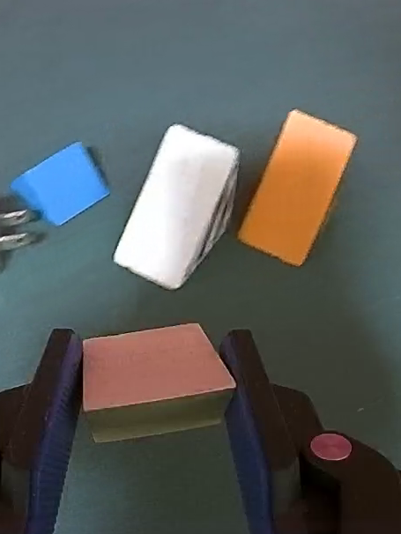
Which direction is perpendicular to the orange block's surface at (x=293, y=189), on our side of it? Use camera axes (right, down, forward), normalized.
[-0.29, 0.06, -0.95]

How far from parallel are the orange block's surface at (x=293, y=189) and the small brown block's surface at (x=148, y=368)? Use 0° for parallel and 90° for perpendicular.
70°.

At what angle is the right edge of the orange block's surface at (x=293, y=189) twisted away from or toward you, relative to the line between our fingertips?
22° toward.

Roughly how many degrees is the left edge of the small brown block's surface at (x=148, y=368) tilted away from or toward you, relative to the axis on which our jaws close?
7° away.

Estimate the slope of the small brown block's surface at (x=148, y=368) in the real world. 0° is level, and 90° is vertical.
30°.

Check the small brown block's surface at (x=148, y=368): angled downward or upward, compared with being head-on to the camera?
Up.

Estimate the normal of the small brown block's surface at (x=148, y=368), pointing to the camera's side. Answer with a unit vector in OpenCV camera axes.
[-0.08, -0.92, -0.38]

